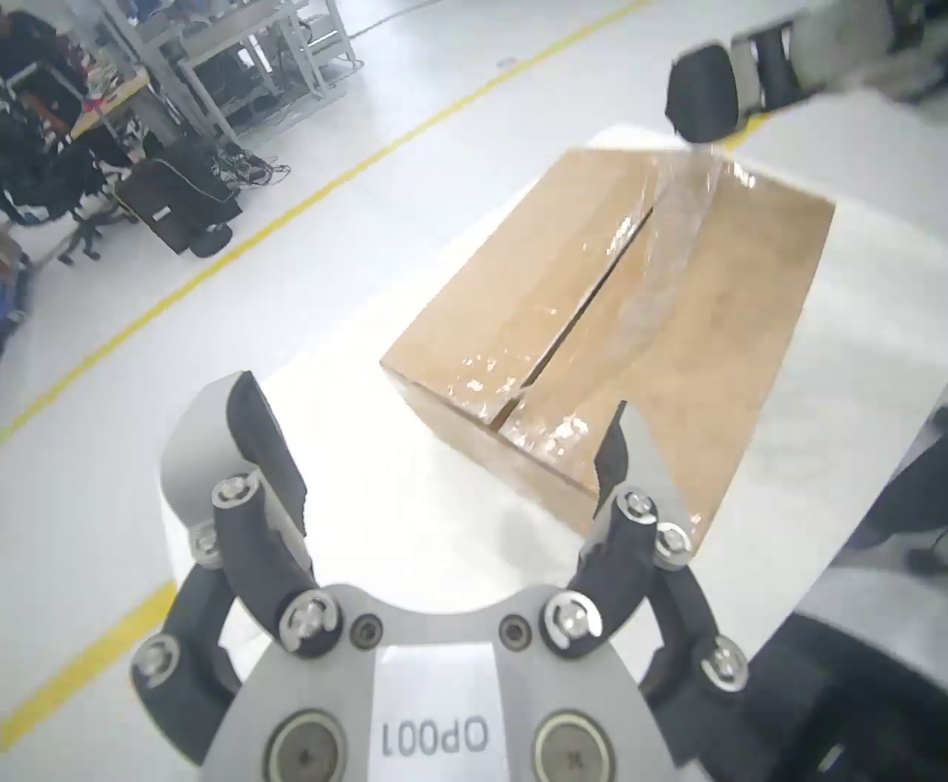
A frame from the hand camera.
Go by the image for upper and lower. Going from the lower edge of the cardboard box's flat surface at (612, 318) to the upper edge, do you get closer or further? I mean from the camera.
Further.

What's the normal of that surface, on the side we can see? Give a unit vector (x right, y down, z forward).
(-0.18, -0.45, -0.87)

